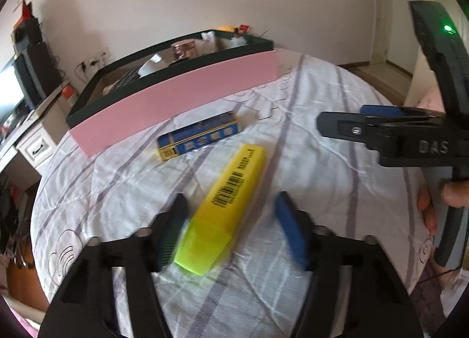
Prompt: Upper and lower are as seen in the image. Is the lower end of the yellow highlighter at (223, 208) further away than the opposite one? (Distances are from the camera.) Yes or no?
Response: no

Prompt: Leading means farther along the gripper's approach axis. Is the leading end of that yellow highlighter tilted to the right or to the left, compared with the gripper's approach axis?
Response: right

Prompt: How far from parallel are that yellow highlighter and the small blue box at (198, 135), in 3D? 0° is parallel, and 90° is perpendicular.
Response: 41 deg

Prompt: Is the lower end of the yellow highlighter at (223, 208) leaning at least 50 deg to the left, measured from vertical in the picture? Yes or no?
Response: no

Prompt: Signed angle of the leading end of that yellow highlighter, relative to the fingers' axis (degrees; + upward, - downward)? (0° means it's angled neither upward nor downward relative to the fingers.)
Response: 30

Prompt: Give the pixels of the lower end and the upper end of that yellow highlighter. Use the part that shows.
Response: (186, 269) and (258, 145)

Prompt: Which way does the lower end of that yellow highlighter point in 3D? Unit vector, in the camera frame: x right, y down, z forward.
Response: (-0.42, 0.70, -0.57)

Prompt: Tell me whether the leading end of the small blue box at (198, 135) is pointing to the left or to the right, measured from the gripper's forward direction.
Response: right

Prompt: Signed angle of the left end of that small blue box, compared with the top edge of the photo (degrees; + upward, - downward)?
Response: -20

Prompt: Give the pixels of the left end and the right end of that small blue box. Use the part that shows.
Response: (158, 150) and (238, 120)

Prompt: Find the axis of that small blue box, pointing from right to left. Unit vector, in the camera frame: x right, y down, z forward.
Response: (-0.91, 0.37, -0.20)

